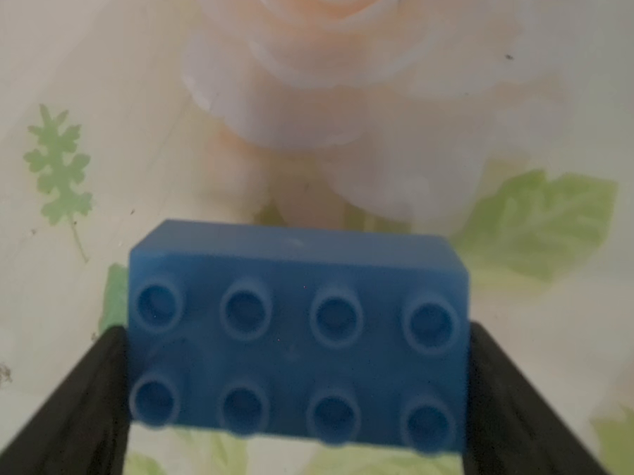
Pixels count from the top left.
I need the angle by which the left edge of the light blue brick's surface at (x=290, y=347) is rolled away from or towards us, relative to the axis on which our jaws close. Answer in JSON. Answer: {"direction": "away", "degrees": 4}
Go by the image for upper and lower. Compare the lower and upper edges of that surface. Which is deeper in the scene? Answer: Lower.
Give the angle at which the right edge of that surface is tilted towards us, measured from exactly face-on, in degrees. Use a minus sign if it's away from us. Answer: 5
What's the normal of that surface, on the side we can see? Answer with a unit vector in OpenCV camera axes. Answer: x=-0.02, y=0.25, z=-0.97
